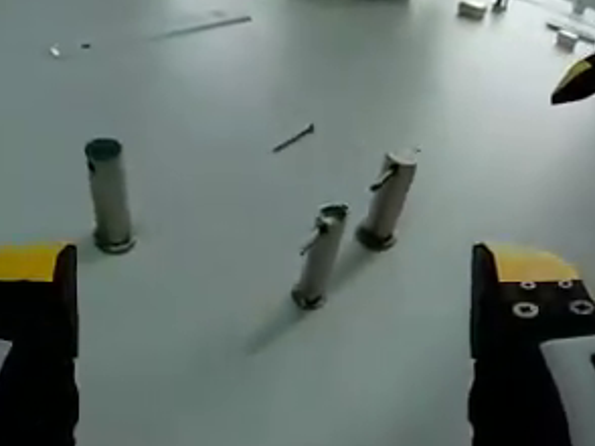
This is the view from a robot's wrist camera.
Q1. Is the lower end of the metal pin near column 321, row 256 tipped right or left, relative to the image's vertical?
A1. left

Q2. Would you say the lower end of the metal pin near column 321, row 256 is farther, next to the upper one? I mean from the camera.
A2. yes

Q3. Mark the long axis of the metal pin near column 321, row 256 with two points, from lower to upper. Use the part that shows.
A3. column 304, row 309 and column 336, row 203

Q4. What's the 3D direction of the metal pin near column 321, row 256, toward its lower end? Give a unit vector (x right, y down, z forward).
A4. (-0.15, 0.71, 0.69)

